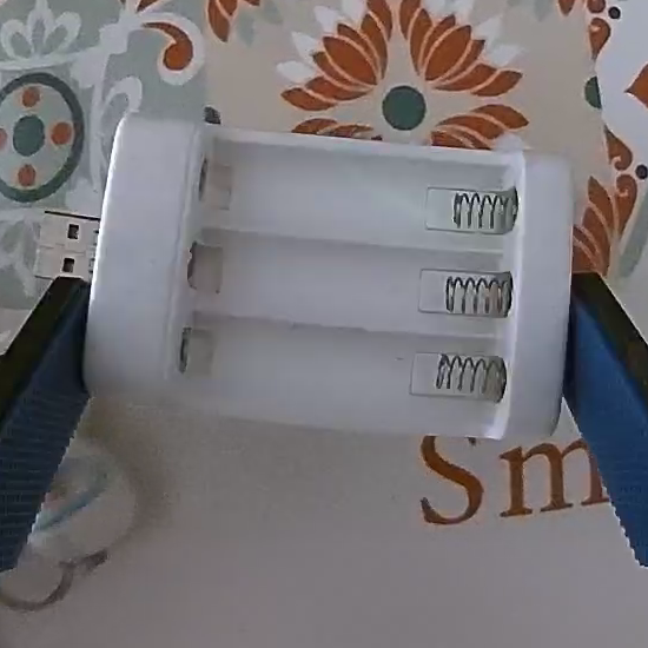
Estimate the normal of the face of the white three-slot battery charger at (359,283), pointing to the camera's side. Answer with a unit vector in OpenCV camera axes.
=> [-0.01, -0.01, -1.00]
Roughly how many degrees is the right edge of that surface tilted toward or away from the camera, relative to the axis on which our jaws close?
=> Toward by 1°.
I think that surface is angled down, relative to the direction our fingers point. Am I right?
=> No.
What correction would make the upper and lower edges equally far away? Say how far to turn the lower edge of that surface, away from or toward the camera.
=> Turn it away from the camera by 4°.
